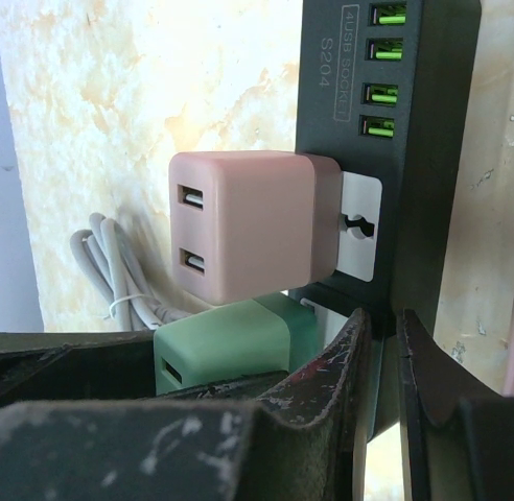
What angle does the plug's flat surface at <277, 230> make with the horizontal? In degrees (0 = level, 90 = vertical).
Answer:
85°
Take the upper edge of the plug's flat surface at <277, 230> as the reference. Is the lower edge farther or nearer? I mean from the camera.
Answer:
Farther
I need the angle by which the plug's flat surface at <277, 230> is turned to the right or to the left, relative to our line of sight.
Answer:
34° right
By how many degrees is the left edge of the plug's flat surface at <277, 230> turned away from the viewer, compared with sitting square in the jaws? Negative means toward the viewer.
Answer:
-47
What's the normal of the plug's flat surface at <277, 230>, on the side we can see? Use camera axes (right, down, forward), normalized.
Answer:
(0.51, 0.22, -0.83)
